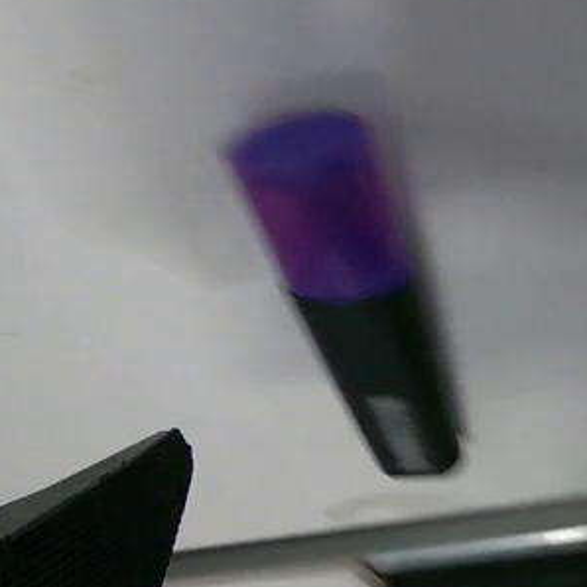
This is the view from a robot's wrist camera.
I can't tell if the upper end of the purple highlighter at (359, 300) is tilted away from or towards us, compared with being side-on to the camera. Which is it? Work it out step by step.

Ends: upper (289, 115); lower (427, 478)
Axis, lower to upper (right, down, forward): [-0.31, -0.68, -0.67]
Result: towards

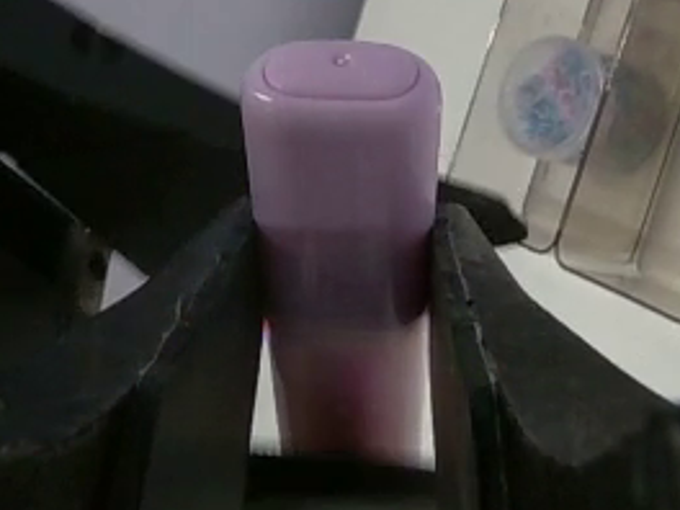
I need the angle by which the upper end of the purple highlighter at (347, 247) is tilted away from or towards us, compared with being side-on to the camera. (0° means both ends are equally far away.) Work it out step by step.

Ends: upper (340, 40); lower (355, 466)
Axis, lower to upper (right, down, forward): [-0.03, -0.75, -0.67]
Result: 43° towards

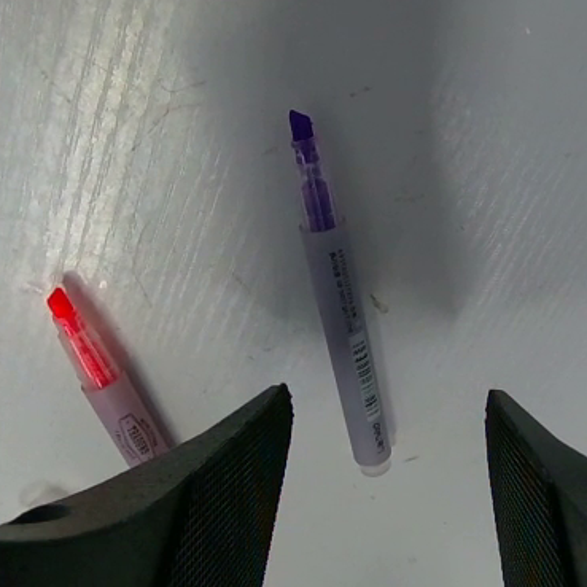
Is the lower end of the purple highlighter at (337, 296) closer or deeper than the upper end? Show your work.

Ends: lower (376, 476); upper (297, 111)
Axis, upper to lower (right, down, forward): [0.21, 0.85, 0.48]
Result: deeper

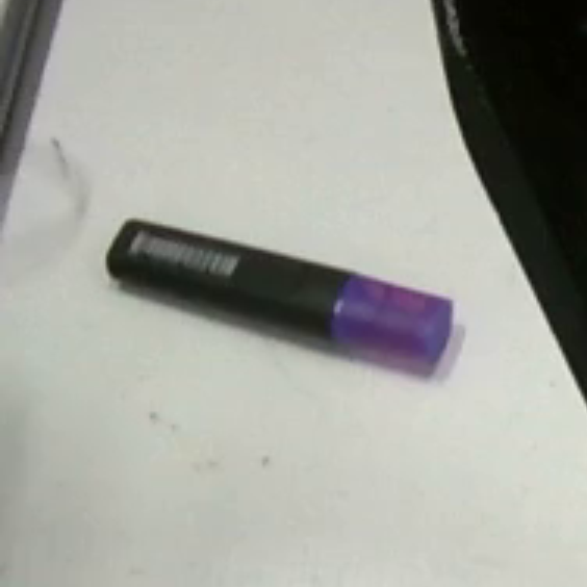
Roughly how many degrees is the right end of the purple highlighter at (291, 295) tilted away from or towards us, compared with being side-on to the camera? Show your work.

Ends: right (449, 339); left (108, 244)
Axis, left to right (right, down, forward): [0.89, 0.20, -0.40]
Result: 24° towards

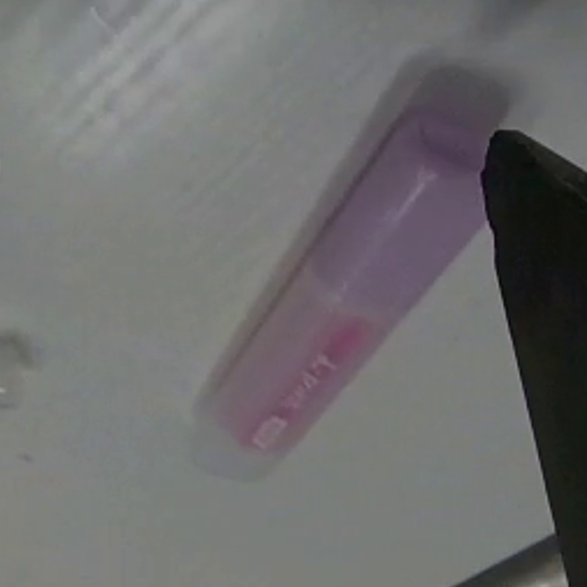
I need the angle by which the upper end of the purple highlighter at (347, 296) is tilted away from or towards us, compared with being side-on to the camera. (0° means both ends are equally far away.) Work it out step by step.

Ends: upper (471, 127); lower (214, 477)
Axis, lower to upper (right, down, forward): [0.40, -0.57, -0.71]
Result: 46° towards

